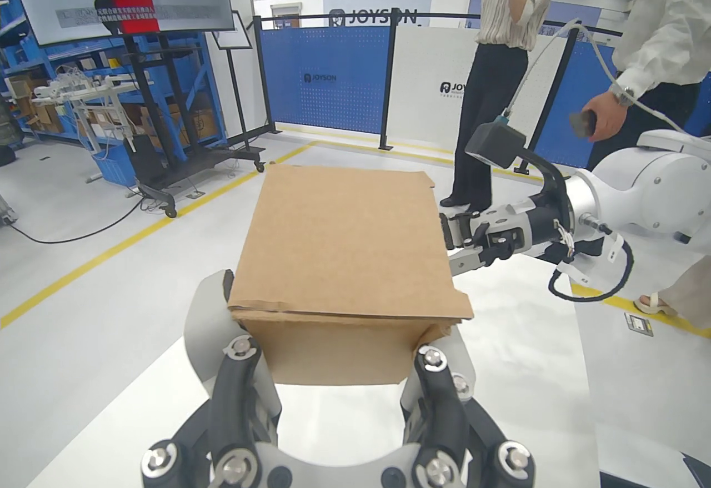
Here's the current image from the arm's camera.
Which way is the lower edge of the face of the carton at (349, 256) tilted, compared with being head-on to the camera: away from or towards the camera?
Towards

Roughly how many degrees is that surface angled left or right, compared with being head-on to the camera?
6° right

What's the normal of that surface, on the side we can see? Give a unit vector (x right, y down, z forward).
[0.10, -0.67, -0.74]

